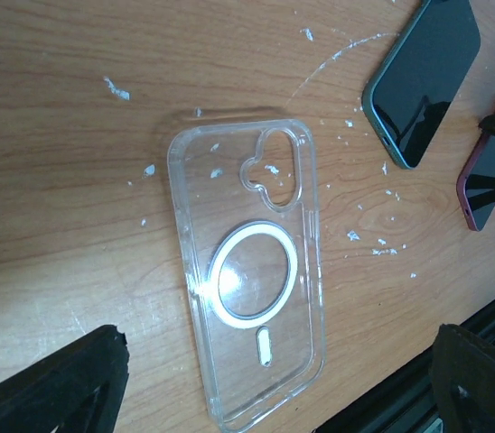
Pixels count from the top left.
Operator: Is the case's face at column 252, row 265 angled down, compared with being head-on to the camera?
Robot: yes
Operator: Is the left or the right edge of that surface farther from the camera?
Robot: the right edge
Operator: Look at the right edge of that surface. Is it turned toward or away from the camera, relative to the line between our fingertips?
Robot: away from the camera
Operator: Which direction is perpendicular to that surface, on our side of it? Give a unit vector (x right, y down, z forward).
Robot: (0.57, 0.12, -0.81)
